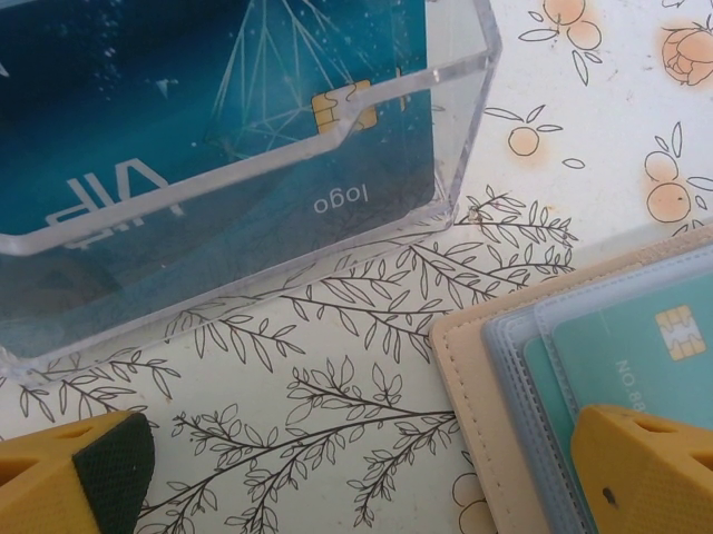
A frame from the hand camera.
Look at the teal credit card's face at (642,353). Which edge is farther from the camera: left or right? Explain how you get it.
Normal (right, down, forward): x=0.13, y=-0.11, z=-0.99
Result: right
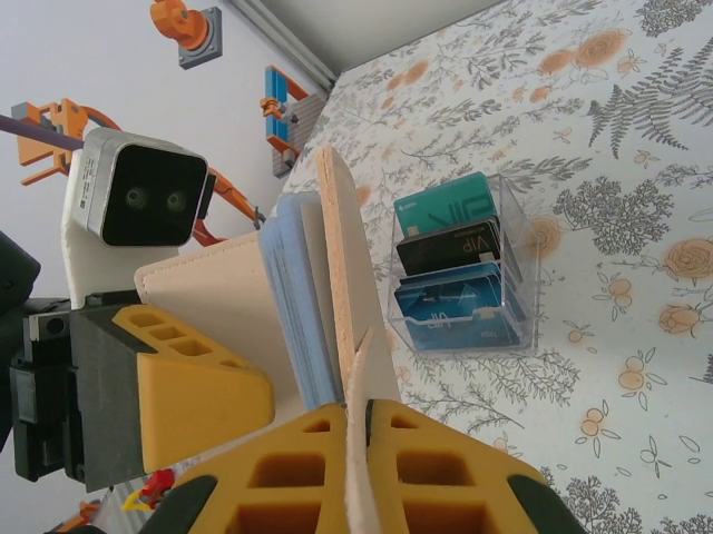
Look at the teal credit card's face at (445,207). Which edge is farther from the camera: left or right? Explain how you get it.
Normal (right, down, forward): x=-0.65, y=0.25, z=-0.72
Result: left
